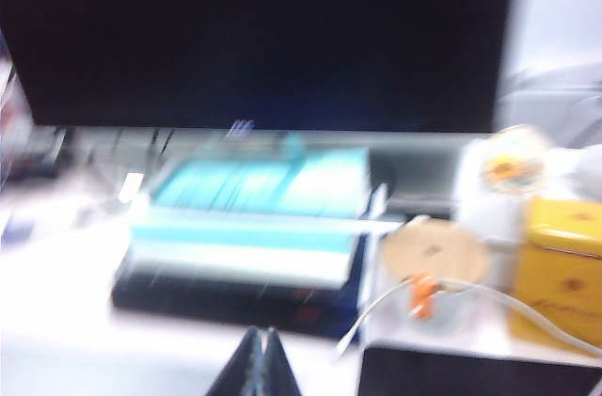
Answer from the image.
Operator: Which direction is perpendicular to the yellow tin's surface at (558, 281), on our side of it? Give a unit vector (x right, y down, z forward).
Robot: (-0.41, 0.51, -0.75)
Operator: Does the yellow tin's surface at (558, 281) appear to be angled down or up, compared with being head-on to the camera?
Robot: Down
